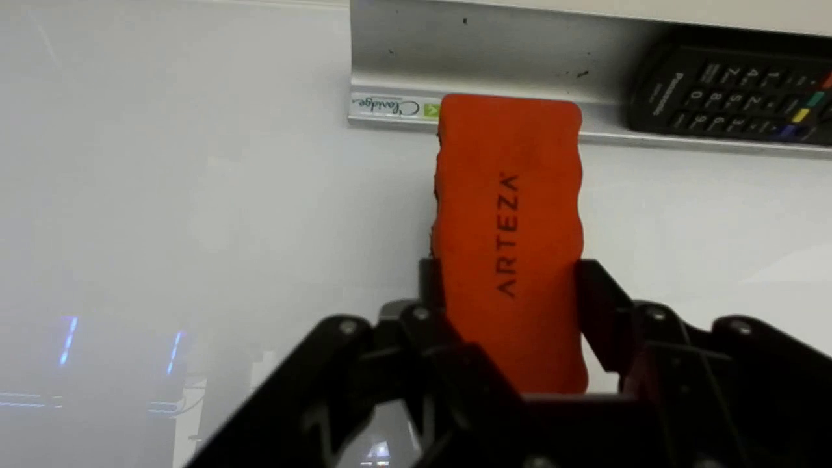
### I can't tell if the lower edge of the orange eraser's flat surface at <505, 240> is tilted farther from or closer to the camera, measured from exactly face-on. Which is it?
closer to the camera

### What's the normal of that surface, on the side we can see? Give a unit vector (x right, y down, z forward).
(0.05, -0.24, -0.97)

